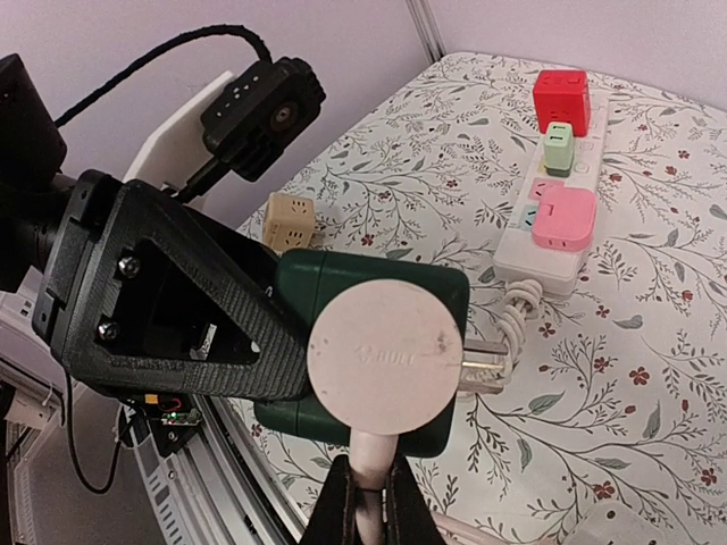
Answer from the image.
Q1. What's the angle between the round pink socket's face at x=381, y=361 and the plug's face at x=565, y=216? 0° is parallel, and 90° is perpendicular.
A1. 40 degrees

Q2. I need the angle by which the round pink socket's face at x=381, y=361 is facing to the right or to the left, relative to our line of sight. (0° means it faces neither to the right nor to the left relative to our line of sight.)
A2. 5 degrees right

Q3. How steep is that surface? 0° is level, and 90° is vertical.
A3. 33 degrees

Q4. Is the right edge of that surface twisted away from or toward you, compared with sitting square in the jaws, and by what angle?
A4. 3 degrees away

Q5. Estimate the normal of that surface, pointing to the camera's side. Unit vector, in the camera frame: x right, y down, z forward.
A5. (0.03, -0.27, -0.96)

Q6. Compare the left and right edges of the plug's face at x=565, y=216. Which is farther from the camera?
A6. Left

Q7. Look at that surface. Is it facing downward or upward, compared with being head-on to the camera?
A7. Up

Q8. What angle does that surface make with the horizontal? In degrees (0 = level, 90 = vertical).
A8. 7 degrees

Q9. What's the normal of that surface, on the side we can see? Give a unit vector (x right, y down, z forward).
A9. (-0.50, -0.57, -0.66)

